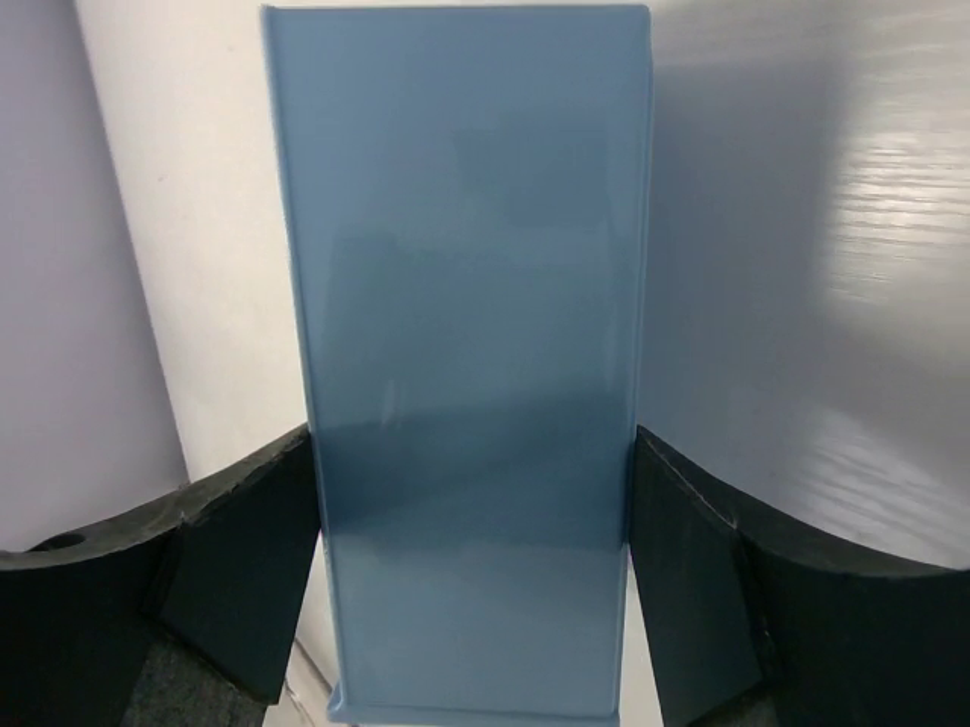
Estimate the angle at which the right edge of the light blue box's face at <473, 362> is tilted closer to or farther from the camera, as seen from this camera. 6° closer
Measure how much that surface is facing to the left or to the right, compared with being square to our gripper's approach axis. 4° left
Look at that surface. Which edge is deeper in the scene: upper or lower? Lower
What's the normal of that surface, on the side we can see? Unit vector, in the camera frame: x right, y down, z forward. (-0.09, 0.28, -0.96)
